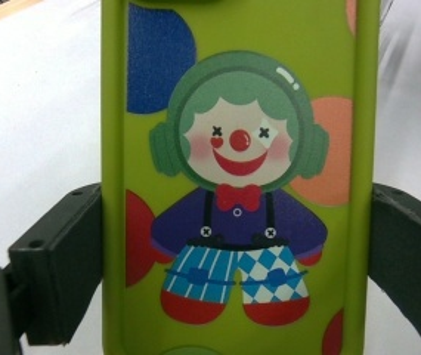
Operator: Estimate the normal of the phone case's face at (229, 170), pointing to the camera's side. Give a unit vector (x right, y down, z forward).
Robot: (-0.02, 0.08, -1.00)
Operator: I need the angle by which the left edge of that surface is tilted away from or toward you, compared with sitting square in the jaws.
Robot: 2° away
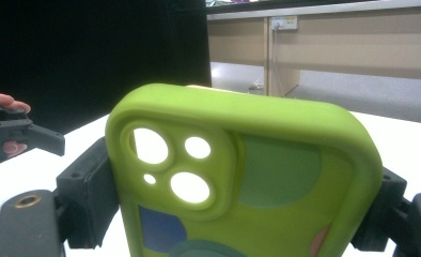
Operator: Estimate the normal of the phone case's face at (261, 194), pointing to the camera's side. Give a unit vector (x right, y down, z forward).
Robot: (-0.17, 0.43, -0.89)
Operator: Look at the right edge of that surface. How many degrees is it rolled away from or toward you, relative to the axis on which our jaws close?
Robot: 13° toward
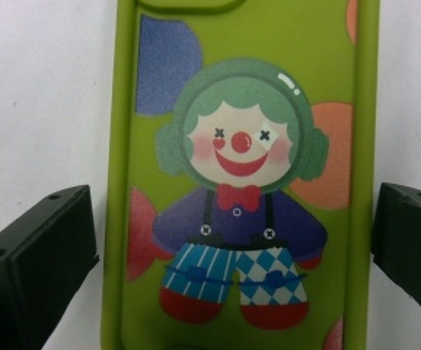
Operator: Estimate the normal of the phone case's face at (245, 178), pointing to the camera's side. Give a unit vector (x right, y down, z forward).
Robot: (-0.06, -0.02, -1.00)
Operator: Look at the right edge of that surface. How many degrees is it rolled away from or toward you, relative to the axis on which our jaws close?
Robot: 4° toward
